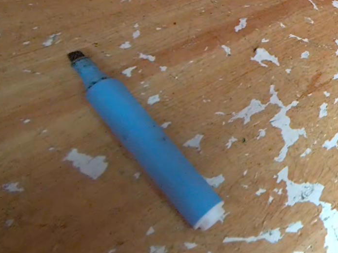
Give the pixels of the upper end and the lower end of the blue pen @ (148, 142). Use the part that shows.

(73, 51) and (215, 224)

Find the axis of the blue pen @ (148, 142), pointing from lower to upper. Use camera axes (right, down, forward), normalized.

[-0.56, -0.77, 0.30]

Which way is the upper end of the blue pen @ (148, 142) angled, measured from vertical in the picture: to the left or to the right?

left

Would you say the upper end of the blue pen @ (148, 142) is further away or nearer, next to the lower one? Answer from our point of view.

further away

